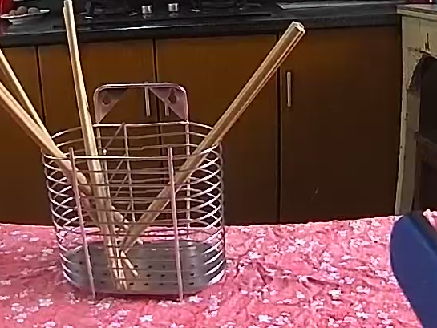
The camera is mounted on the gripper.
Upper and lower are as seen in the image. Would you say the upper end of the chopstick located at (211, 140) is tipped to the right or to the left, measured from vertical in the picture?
Right
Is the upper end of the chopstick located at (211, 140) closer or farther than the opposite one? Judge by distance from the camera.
Closer
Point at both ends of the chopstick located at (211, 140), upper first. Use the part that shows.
(302, 25) and (118, 252)
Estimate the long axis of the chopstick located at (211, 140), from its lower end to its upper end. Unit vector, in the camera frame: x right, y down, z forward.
x=0.62, y=-0.75, z=-0.25
